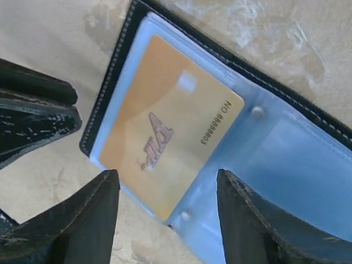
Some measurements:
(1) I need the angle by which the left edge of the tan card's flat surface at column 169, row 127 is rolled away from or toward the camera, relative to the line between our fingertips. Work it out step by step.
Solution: Normal (right, down, forward): [-0.50, 0.30, -0.81]
Line between the fingertips: [1.00, 0.00, 0.02]
Result: Away by 31°
